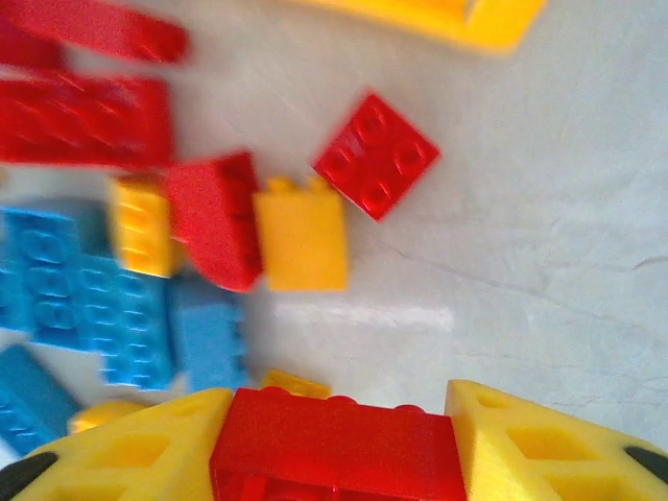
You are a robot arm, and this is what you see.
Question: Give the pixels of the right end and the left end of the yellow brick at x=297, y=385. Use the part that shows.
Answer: x=330, y=395 and x=264, y=374

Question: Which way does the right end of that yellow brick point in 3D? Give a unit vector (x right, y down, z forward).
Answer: [0.95, 0.30, 0.00]

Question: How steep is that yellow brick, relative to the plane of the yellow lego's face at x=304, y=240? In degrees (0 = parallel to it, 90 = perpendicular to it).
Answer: 0°.

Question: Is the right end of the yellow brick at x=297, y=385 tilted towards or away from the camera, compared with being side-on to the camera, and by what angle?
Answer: Away from the camera by 1°.

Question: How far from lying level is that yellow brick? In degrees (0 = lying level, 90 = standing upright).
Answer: 2°.

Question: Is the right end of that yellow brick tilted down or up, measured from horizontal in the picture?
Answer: Down.

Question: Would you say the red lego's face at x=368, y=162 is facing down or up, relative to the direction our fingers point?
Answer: Up.

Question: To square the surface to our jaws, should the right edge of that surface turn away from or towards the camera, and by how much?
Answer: Turn it away from the camera by 7°.

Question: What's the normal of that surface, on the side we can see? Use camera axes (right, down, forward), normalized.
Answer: [-0.12, 0.31, -0.94]

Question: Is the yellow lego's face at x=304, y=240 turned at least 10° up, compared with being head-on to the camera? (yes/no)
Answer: No.

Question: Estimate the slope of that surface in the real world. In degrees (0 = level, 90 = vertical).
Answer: 2°.

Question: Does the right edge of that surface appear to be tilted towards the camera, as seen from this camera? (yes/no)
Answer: Yes.

